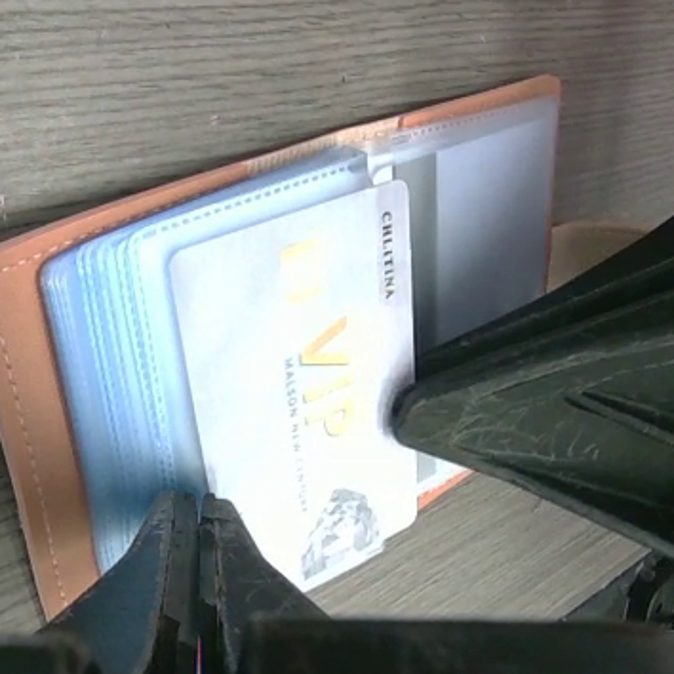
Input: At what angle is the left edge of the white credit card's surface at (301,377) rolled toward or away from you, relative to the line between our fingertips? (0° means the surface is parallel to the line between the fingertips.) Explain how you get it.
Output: Normal (right, down, forward): x=0.63, y=0.27, z=-0.72
Line between the fingertips: x=0.98, y=0.01, z=0.18
Result: Toward me by 30 degrees.
